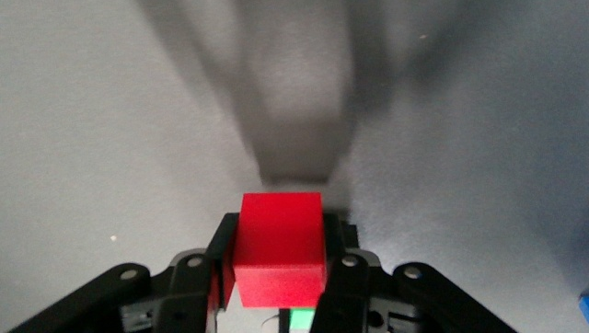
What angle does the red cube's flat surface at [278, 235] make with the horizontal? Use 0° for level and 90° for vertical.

87 degrees.

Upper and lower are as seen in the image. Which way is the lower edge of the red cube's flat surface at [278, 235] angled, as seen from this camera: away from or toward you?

Toward me.

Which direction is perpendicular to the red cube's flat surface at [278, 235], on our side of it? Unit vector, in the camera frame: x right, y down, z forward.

x=0.01, y=-0.64, z=-0.77

